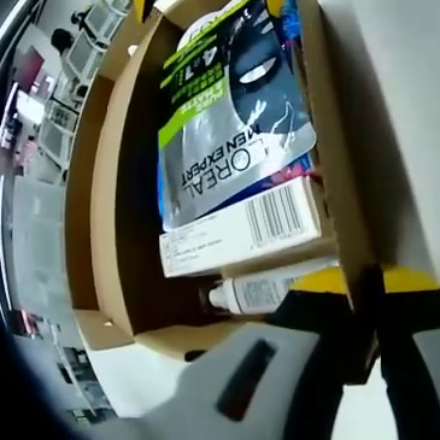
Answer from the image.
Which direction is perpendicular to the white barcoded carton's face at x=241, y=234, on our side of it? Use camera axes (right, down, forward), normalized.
[-0.69, -0.06, -0.72]
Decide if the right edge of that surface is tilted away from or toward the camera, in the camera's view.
Toward.
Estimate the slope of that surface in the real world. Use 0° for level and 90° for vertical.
2 degrees.
